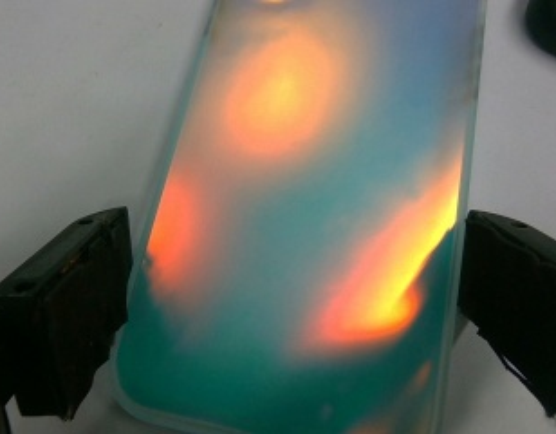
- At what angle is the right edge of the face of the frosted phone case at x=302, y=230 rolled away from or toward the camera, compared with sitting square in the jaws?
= Toward the camera by 1 deg
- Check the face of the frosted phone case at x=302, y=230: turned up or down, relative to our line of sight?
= Up
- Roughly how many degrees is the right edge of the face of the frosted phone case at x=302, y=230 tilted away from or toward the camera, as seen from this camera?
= Away from the camera by 6 deg
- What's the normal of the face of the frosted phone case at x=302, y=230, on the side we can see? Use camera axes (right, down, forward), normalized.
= (0.04, -0.26, -0.96)
